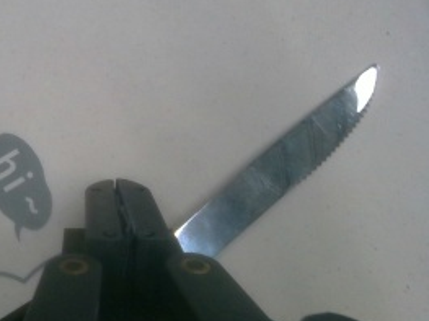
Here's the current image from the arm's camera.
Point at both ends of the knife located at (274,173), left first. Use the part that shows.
(186,253) and (385,72)

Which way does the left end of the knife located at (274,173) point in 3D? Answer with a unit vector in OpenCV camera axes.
(-0.66, 0.61, -0.43)

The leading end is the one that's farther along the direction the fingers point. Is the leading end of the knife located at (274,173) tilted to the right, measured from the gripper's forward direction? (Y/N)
Y

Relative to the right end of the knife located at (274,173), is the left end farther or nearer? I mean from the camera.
nearer

